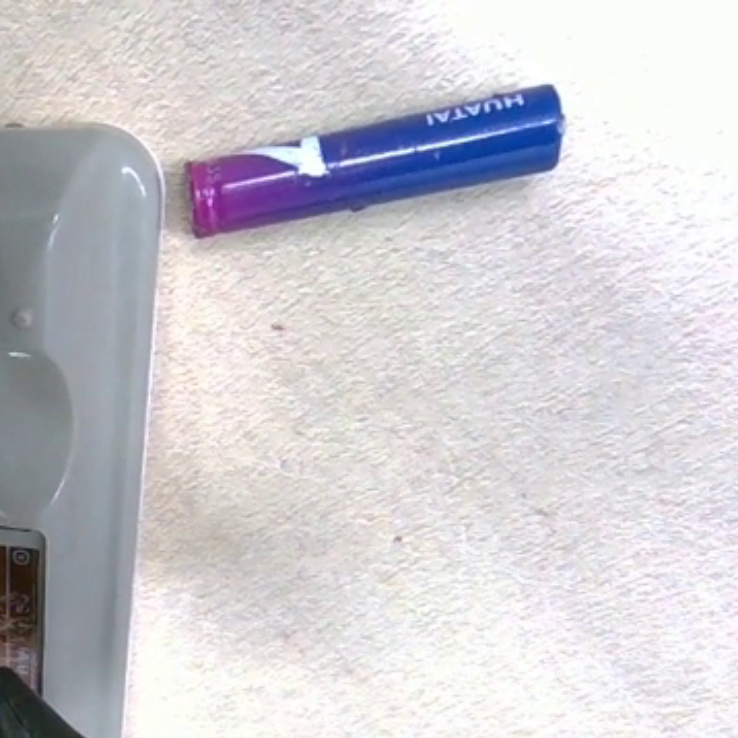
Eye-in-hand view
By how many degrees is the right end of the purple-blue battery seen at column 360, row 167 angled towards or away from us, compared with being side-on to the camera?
Away by 7 degrees.
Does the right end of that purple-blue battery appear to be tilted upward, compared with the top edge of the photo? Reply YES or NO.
YES
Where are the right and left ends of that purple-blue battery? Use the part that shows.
column 563, row 126 and column 189, row 201
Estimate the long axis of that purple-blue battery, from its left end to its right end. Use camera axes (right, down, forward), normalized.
[0.99, -0.11, 0.11]
